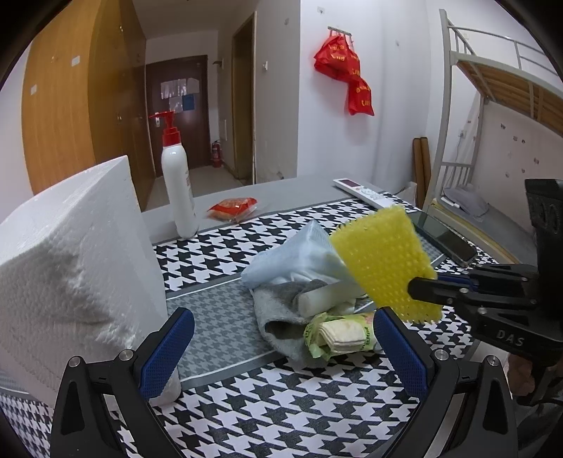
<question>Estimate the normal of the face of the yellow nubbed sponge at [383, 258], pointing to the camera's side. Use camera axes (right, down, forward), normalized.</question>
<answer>(-0.50, 0.44, -0.74)</answer>
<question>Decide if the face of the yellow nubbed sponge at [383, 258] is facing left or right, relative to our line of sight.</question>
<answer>left</answer>
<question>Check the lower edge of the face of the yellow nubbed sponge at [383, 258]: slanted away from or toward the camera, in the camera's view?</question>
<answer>away</answer>
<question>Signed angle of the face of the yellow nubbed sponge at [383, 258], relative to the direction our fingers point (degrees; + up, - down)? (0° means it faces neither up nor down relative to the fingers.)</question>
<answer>-20</answer>
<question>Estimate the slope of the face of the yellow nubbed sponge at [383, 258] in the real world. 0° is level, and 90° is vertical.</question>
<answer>89°</answer>
